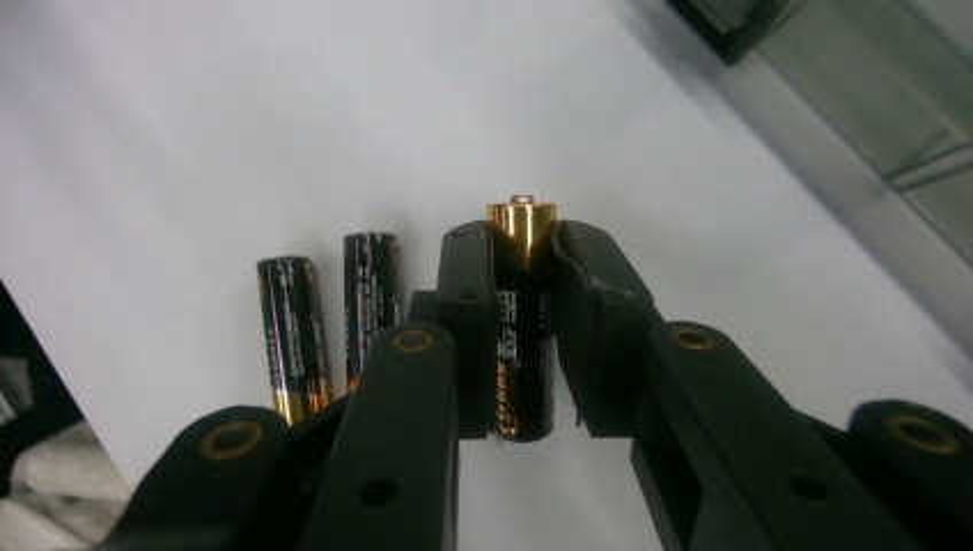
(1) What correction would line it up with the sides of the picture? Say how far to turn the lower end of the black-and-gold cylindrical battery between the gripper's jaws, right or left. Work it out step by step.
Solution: Ends: lower [526, 439]; upper [524, 196]
Result: 0°
